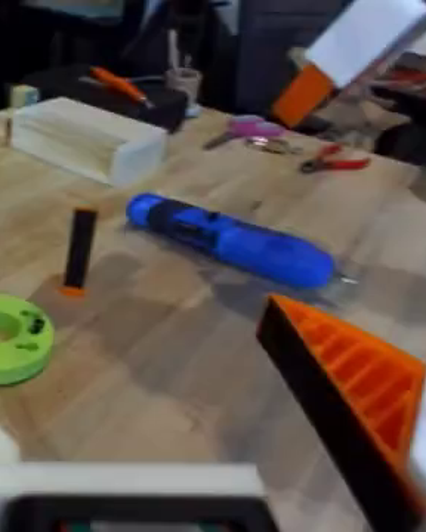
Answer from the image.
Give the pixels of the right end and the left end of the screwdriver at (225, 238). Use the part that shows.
(333, 277) and (129, 203)
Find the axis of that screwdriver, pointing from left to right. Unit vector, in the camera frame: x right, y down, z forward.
x=0.89, y=0.38, z=-0.26
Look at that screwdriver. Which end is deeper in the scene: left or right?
left
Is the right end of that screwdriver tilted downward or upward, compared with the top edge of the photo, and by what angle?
20 degrees down
